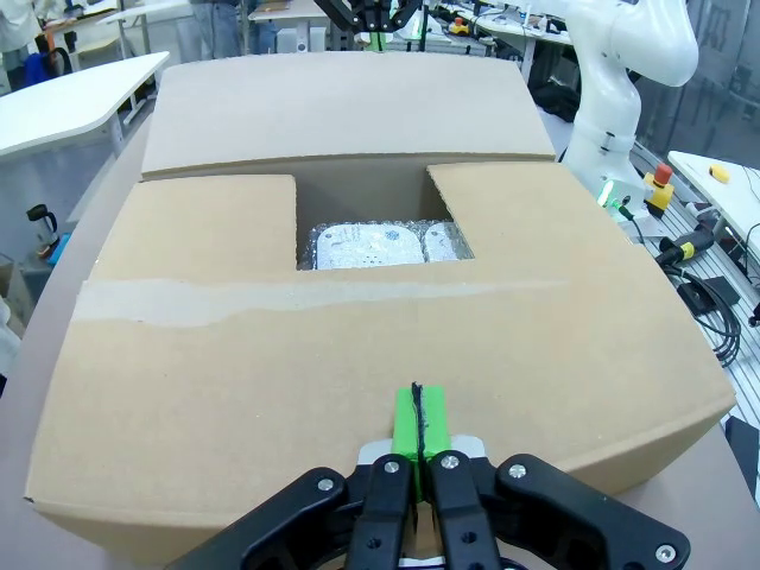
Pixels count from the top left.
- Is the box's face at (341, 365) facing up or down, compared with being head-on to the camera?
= up
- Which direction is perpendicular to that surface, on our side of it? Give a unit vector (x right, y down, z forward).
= x=0.06, y=-0.73, z=-0.68
